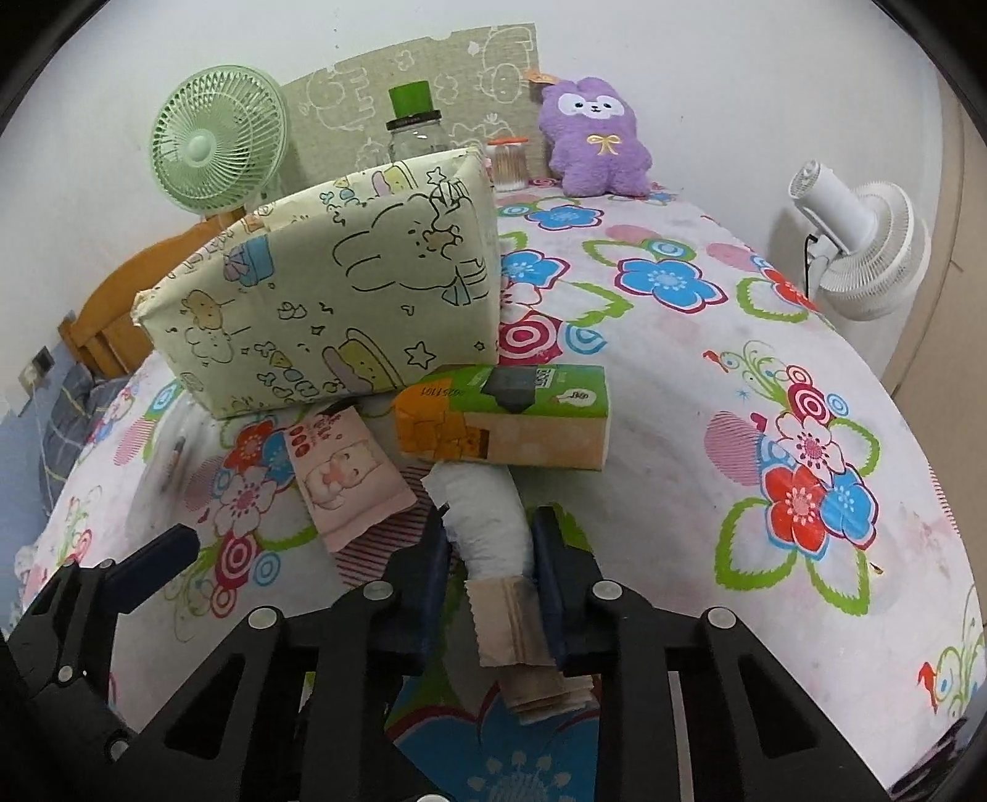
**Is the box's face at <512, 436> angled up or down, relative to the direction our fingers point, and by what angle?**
down by 2°

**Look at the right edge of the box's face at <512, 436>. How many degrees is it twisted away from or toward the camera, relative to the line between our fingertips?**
toward by 14°

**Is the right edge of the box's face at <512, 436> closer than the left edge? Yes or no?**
yes

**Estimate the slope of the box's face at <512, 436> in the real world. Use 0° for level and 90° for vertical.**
58°

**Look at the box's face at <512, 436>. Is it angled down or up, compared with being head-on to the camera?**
down

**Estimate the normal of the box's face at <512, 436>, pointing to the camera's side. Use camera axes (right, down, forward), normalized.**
x=-0.23, y=0.22, z=-0.95

